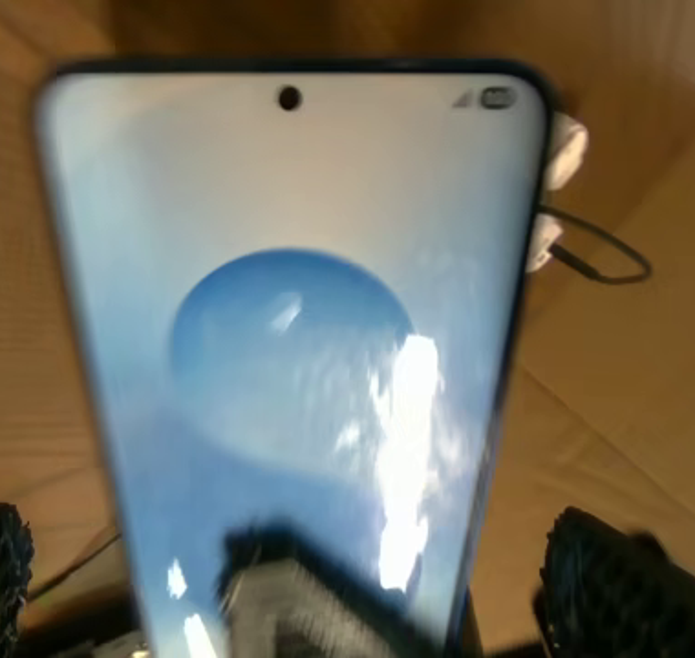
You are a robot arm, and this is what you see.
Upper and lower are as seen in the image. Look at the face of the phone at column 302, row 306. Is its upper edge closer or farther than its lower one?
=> closer
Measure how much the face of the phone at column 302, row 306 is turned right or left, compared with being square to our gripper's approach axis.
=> left by 3 degrees
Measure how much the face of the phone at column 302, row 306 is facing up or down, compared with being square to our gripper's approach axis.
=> down by 4 degrees
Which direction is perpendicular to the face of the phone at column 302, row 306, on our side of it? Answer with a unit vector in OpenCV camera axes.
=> (0.01, 0.50, -0.87)
